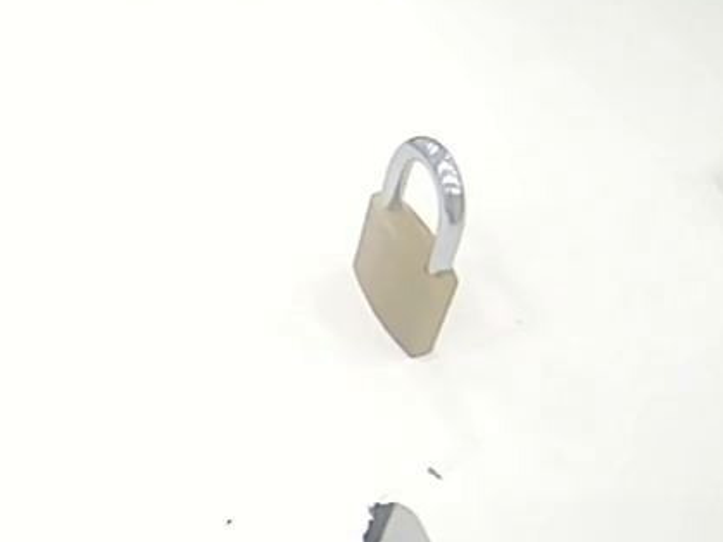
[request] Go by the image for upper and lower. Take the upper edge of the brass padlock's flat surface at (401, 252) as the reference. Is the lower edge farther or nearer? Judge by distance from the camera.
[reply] Farther.
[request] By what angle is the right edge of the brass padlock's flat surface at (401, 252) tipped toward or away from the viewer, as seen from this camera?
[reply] Toward the viewer by 57 deg.
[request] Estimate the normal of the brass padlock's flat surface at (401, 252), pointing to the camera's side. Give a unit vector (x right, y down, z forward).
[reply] (-0.84, 0.21, -0.50)
